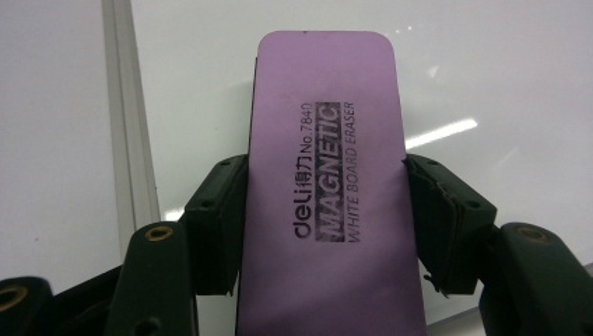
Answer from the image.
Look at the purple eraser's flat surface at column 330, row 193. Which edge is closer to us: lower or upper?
lower
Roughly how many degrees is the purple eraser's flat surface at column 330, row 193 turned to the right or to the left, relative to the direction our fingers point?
0°
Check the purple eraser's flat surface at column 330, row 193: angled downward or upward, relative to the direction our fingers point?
up
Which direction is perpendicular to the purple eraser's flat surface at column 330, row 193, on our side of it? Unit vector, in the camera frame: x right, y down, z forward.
x=0.00, y=-0.32, z=-0.95
